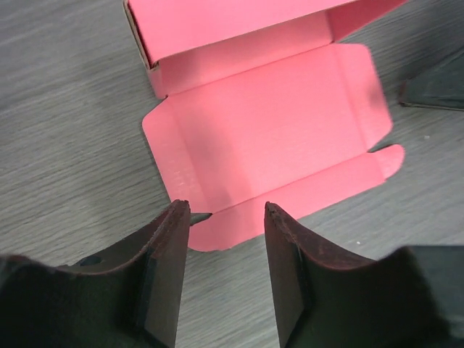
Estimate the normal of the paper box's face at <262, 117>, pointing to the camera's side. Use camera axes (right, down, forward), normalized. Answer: x=0.15, y=0.02, z=-0.99
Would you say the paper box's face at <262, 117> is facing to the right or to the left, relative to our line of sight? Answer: Right
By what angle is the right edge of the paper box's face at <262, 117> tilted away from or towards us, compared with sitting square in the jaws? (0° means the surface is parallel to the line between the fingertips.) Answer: Away by 8°
